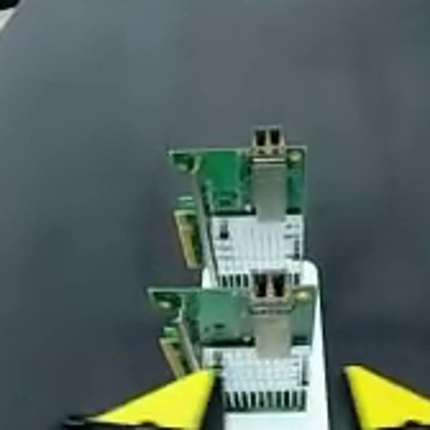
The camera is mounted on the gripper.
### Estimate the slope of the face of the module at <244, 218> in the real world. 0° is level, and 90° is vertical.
82°

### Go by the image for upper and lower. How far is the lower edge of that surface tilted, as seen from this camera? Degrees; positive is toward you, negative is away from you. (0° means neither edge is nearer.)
-43

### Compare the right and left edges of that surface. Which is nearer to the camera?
right

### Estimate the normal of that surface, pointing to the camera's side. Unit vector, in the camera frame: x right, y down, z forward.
(-0.16, 0.68, -0.72)

